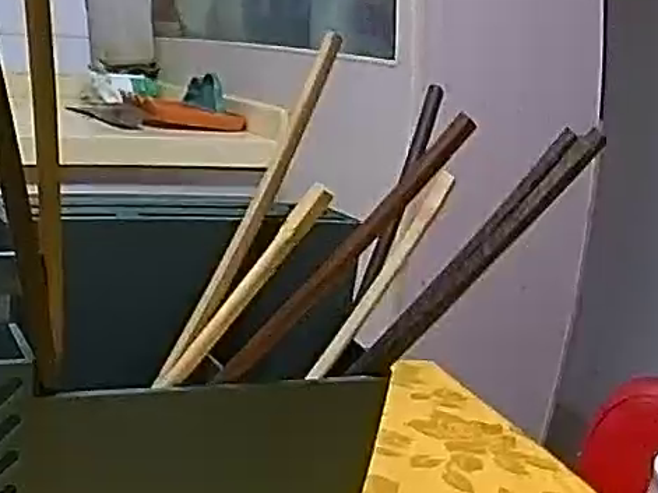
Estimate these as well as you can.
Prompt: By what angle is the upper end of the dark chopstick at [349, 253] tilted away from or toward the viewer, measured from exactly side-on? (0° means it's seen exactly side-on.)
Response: 2 deg toward

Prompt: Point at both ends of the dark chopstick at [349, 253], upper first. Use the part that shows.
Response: [469, 117] and [220, 384]

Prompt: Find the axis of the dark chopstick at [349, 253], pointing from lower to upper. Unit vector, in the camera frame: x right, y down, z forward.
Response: [0.71, -0.71, -0.05]

